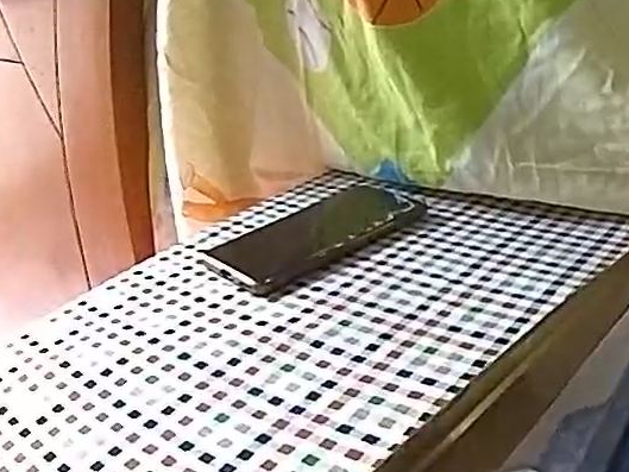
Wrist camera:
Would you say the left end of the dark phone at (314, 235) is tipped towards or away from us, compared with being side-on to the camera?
towards
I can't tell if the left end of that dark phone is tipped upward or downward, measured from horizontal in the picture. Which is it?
down
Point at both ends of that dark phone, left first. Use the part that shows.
(214, 284) and (417, 188)
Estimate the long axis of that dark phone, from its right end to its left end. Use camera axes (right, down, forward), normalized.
(-0.75, 0.33, -0.57)
